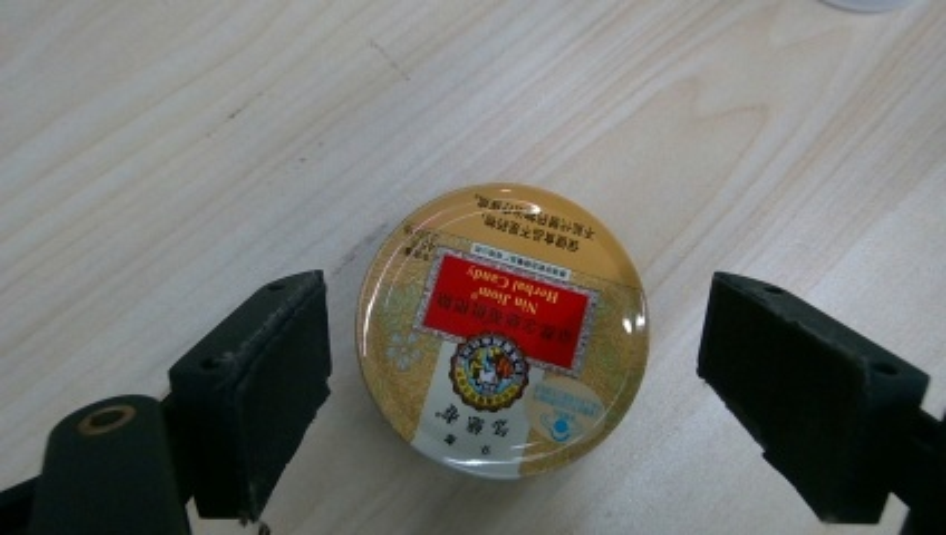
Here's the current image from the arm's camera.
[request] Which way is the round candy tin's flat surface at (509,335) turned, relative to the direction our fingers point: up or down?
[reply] Up.
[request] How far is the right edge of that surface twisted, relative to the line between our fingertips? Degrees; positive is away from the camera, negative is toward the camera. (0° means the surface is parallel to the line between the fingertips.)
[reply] 1
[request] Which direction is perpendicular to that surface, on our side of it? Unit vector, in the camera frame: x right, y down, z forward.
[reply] x=0.02, y=-0.18, z=-0.98
